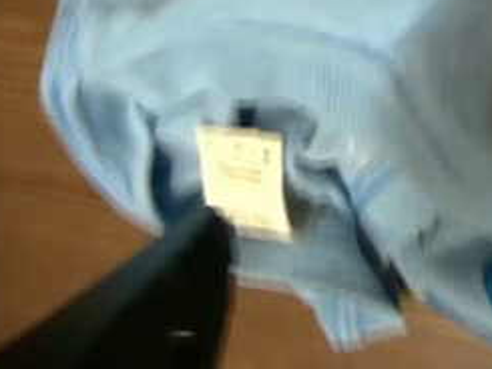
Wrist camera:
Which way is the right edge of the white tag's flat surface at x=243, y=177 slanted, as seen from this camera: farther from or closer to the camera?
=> closer to the camera
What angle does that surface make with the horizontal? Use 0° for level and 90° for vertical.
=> 9 degrees
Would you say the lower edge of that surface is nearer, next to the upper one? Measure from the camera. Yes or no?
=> no
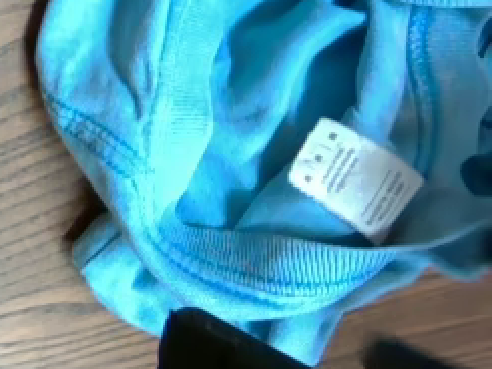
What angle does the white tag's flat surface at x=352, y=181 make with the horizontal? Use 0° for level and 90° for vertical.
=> 25 degrees
